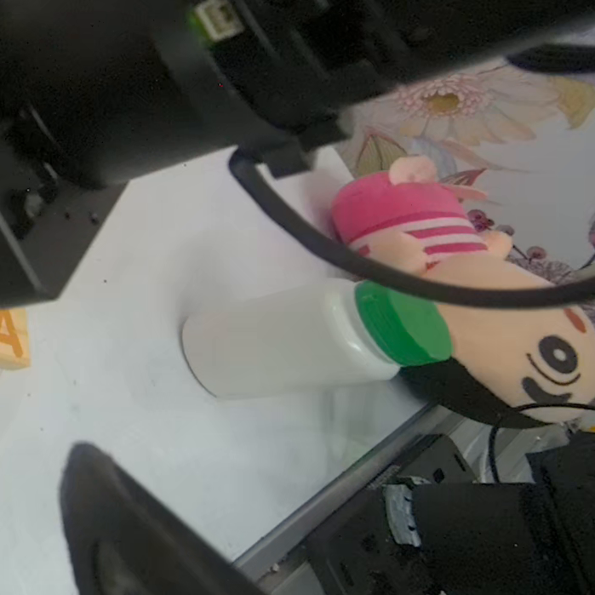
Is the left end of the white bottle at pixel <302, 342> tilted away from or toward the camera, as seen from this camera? away from the camera
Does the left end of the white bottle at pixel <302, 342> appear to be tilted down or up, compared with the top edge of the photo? down
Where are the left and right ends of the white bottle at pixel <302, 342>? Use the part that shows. <187, 364> and <441, 315>
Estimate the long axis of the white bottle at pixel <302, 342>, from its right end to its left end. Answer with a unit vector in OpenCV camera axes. (-0.85, 0.32, 0.42)
